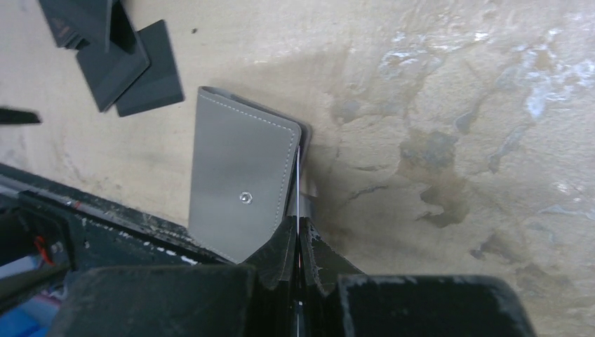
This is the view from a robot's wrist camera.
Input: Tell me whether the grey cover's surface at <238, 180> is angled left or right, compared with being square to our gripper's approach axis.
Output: left
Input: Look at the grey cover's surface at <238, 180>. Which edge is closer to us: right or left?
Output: right
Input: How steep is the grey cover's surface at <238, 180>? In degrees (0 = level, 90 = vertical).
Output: 5 degrees
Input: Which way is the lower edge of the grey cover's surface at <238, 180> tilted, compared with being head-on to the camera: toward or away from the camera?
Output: away
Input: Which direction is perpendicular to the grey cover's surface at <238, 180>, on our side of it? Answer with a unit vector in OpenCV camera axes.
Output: x=-0.51, y=0.18, z=-0.84
